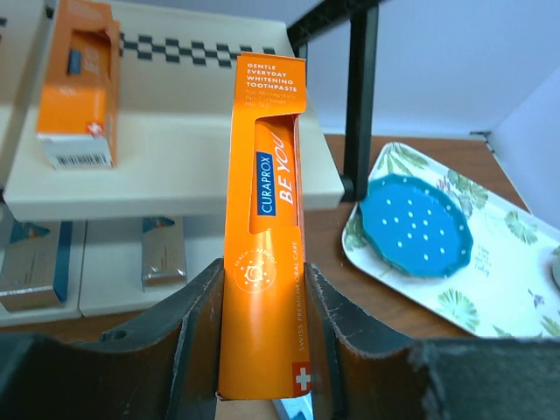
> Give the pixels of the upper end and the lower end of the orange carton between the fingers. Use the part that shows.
(268,54) and (261,398)
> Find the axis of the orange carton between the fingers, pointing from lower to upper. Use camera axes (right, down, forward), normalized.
[0.00, -0.88, 0.47]
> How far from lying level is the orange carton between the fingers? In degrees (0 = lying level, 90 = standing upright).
7 degrees
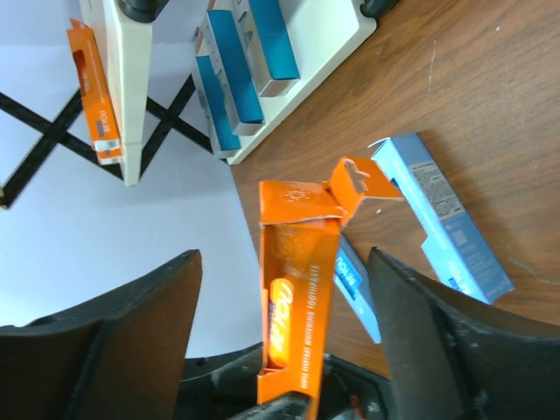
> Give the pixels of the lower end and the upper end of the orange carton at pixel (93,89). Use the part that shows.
(107,150) and (78,19)
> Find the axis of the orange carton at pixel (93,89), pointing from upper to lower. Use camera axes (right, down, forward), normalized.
[0.25, 0.96, -0.08]
